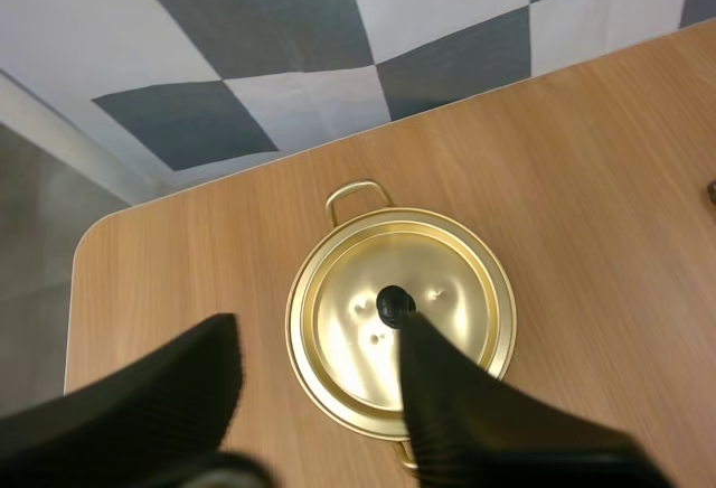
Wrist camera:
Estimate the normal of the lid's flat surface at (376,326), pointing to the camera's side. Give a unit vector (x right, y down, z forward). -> x=-0.25, y=-0.33, z=-0.91
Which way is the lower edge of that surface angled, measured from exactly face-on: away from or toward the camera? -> toward the camera
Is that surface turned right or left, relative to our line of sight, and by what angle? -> left by 12 degrees
